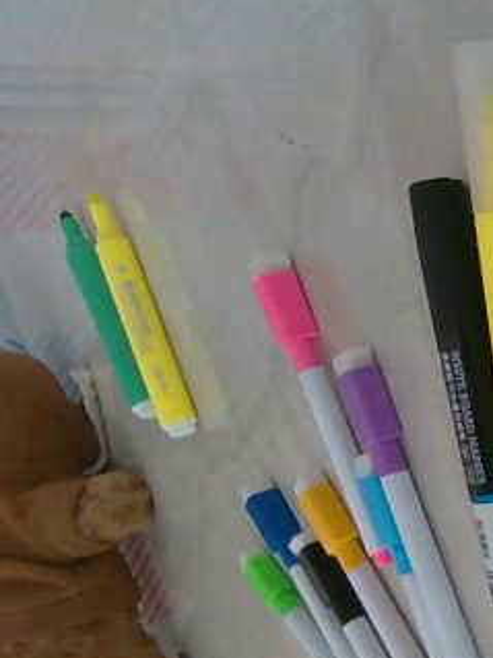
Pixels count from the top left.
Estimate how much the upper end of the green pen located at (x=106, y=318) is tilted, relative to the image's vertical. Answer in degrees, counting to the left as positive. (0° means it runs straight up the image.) 22
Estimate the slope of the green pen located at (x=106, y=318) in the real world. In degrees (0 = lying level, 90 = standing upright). 1 degree
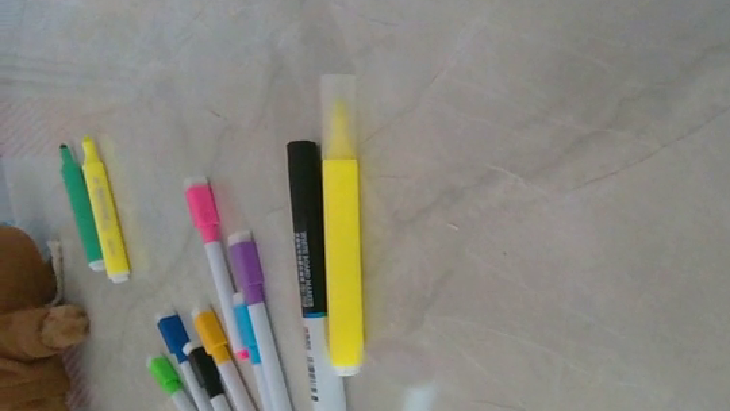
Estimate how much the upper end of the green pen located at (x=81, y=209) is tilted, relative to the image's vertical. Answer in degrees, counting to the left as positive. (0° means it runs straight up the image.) 15
